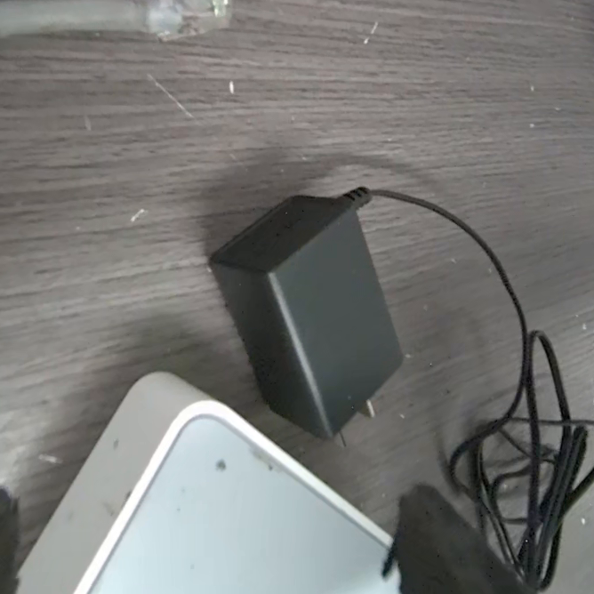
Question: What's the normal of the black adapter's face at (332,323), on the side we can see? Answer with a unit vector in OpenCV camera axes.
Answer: x=0.66, y=0.18, z=-0.73

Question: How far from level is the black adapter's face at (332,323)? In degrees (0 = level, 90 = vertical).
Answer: 1 degree.

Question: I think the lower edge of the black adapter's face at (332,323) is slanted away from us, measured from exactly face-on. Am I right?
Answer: Yes.

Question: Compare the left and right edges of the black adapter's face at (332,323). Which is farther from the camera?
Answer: Right.

